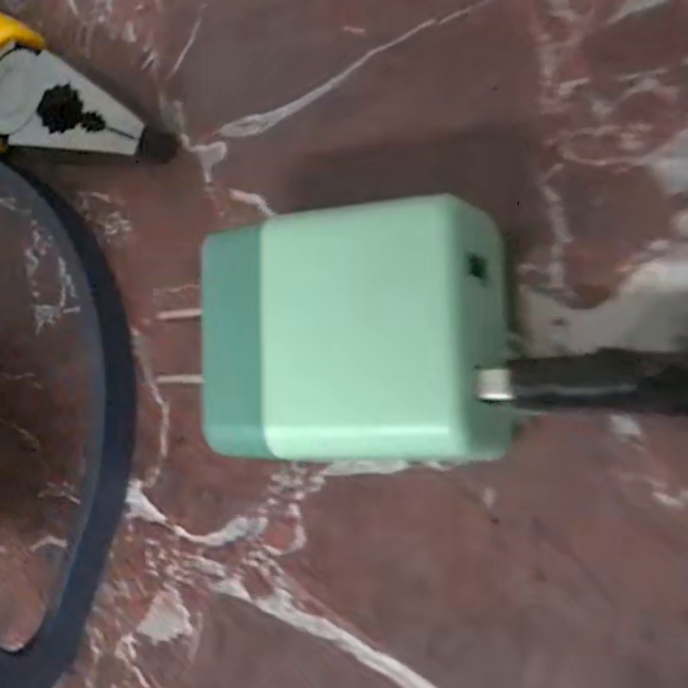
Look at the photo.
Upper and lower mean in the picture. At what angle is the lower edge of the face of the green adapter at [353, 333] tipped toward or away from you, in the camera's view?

6 deg toward me

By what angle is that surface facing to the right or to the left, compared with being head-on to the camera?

21 deg to the left

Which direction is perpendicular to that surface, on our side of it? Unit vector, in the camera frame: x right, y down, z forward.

x=-0.37, y=-0.09, z=-0.92

